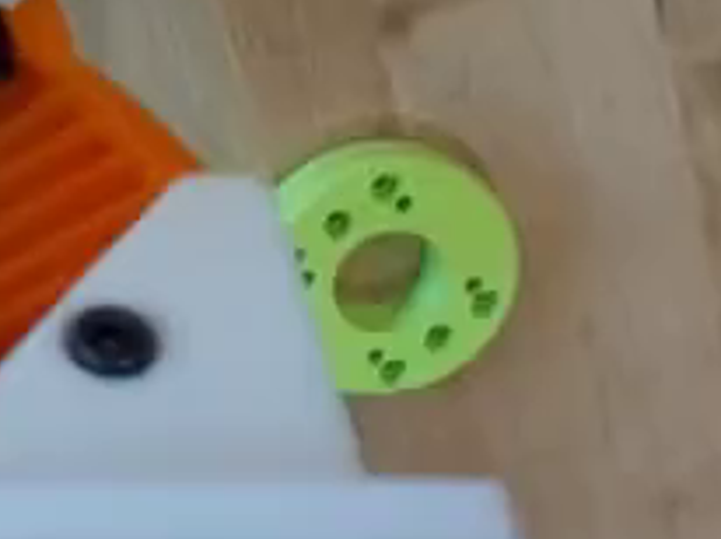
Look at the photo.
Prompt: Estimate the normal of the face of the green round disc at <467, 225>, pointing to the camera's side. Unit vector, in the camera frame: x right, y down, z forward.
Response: [0.36, 0.43, -0.83]

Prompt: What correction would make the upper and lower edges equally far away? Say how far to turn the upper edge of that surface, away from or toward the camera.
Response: turn it away from the camera by 26 deg

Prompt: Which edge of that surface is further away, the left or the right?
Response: right

